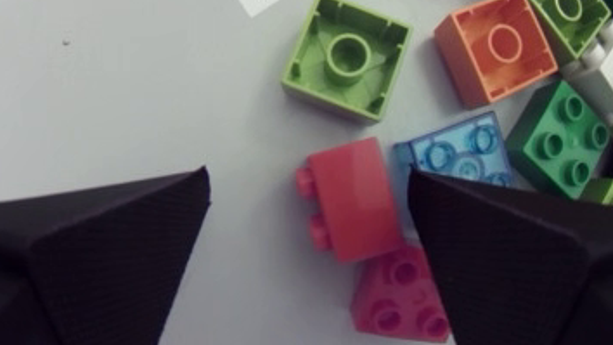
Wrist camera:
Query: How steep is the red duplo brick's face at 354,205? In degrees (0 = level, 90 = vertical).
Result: 0°
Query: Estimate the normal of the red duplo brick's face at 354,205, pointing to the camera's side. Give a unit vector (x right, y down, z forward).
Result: [-0.01, 0.05, -1.00]
